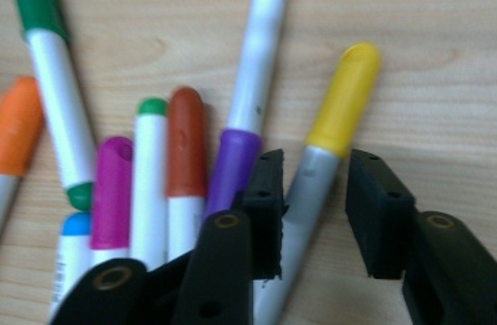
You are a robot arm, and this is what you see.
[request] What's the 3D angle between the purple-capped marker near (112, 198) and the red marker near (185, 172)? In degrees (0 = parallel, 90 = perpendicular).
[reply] 1°
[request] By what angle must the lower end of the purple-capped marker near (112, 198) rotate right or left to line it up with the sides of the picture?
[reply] turn it 3° right
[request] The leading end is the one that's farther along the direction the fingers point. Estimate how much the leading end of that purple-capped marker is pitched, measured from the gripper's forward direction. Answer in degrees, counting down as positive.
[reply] -62
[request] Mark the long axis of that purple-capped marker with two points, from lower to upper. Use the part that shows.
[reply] (109, 263) and (115, 136)
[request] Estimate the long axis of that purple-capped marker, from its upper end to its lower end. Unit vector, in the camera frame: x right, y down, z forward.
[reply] x=0.03, y=0.98, z=-0.18
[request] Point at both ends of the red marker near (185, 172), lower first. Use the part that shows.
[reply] (185, 258) and (186, 87)
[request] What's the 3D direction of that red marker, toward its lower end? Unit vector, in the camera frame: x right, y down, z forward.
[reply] x=0.03, y=0.98, z=-0.19
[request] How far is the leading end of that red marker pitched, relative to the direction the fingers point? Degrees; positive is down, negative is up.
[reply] -62
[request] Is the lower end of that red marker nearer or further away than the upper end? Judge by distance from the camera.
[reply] nearer
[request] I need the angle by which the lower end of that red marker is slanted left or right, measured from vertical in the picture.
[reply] 0°
